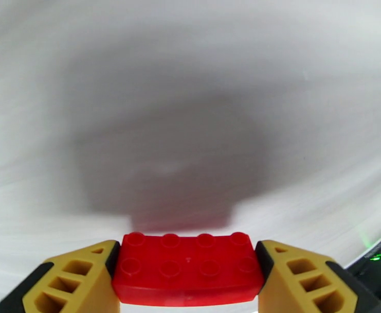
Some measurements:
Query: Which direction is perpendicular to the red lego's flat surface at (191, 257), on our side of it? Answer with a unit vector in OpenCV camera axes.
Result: [0.06, -0.81, -0.59]
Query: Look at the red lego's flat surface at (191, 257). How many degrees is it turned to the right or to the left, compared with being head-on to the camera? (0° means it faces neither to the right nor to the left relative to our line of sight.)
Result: Right by 4 degrees.
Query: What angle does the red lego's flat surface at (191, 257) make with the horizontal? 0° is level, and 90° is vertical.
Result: 78 degrees.
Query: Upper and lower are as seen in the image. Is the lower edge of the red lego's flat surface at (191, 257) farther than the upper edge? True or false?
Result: False.
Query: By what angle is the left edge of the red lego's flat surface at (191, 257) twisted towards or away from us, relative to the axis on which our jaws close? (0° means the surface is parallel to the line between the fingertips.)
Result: Towards by 2 degrees.
